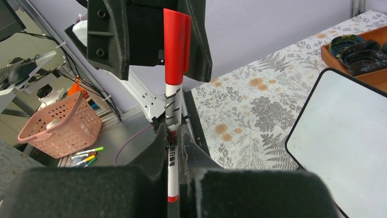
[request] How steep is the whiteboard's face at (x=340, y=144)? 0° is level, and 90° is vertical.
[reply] 57 degrees
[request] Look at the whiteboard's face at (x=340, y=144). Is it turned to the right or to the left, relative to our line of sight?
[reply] to the left
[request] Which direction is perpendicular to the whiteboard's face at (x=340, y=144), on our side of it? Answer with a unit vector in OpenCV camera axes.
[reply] x=-0.93, y=0.03, z=-0.36
